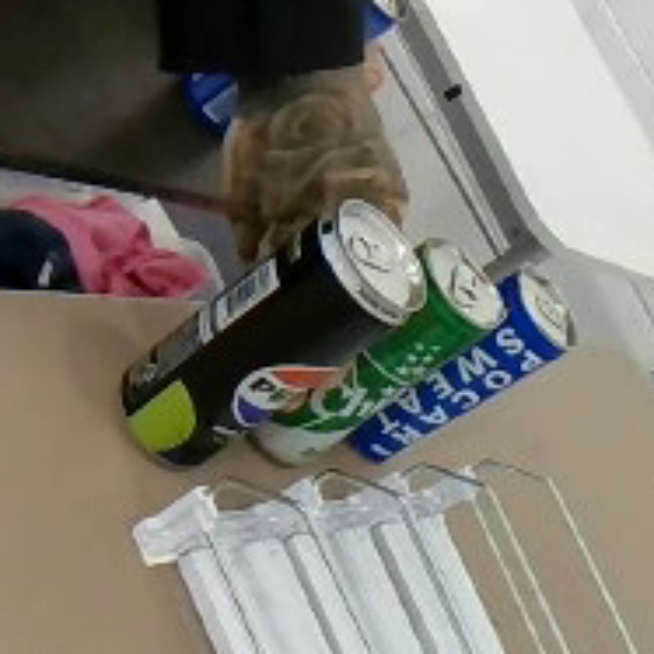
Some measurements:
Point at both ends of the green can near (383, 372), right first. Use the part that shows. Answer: (493, 283) and (276, 462)
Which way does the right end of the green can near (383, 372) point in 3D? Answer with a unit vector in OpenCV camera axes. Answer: (0.63, -0.56, -0.53)
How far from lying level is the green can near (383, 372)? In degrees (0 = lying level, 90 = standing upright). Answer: 83 deg.
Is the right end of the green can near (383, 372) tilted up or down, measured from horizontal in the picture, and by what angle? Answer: 39 deg up.
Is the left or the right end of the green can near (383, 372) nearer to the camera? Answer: Right.
